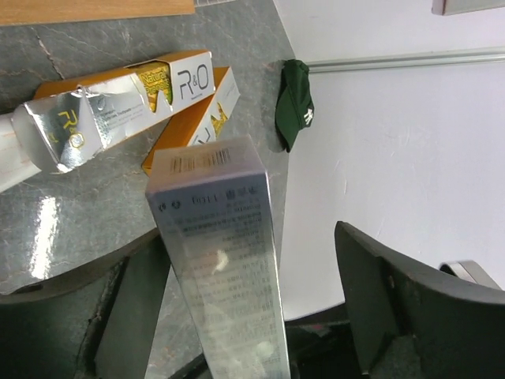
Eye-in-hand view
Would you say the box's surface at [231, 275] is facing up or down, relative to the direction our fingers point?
up

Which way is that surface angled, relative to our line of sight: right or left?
right

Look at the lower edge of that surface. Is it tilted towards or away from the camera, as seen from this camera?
away

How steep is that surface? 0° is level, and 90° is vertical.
61 degrees

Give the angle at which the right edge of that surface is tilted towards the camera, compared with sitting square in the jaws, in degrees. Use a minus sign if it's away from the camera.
-10

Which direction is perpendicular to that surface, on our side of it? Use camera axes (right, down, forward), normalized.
x=0.16, y=0.47, z=-0.87

